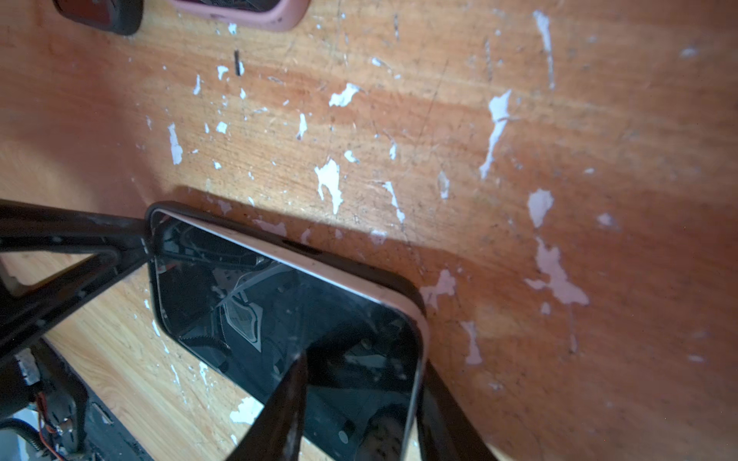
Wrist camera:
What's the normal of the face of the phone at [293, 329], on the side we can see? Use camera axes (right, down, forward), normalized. x=-0.43, y=0.20, z=-0.88
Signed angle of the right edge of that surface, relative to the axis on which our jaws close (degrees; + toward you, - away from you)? 28
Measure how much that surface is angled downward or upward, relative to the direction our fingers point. 15° up
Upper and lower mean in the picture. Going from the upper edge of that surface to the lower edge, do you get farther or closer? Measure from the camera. farther
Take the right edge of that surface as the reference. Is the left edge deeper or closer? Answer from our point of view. deeper
